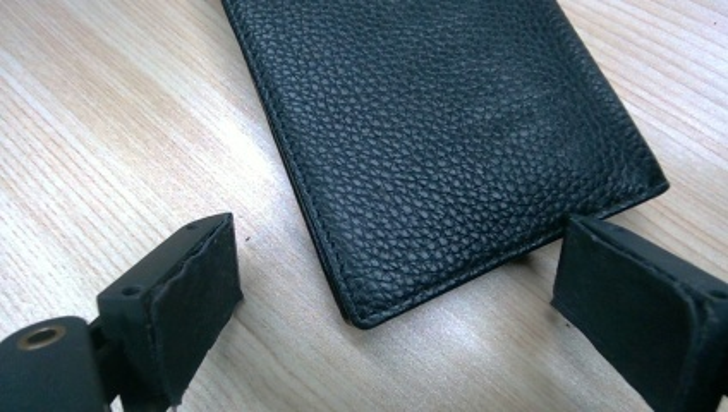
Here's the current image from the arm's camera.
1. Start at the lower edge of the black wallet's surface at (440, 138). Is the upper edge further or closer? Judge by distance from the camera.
further
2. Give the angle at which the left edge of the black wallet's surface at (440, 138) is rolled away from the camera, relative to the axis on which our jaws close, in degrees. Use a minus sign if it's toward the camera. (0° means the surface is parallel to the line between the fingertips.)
1
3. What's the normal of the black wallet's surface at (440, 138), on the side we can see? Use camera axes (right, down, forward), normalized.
x=-0.01, y=-0.31, z=-0.95
